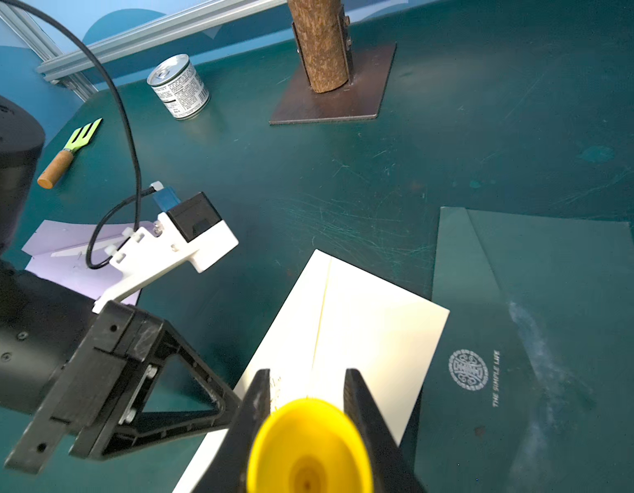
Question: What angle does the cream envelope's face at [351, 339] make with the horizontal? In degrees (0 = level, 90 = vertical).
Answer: 0 deg

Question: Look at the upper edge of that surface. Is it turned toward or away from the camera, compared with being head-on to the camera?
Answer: away

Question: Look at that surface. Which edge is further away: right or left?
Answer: left

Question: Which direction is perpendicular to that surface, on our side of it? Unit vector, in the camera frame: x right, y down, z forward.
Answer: (-0.25, -0.51, -0.82)

